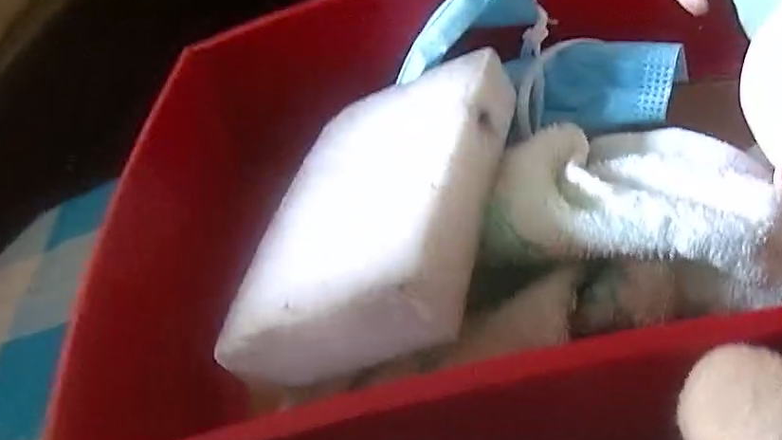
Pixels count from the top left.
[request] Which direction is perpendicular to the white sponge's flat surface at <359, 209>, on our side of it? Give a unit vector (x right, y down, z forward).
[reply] (-0.50, -0.69, -0.52)
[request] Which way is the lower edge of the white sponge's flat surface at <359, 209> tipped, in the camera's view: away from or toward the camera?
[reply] toward
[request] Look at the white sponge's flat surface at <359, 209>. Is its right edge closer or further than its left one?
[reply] closer
